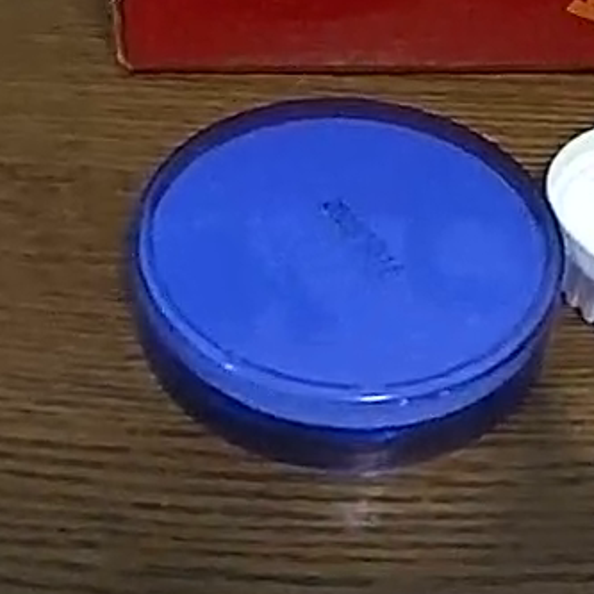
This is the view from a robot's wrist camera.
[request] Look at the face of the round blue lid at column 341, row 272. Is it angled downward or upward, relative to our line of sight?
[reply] Up.
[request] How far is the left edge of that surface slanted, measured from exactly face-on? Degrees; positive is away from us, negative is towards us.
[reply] -4
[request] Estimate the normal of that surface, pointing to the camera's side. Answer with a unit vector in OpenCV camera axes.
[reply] x=0.03, y=-0.66, z=-0.75
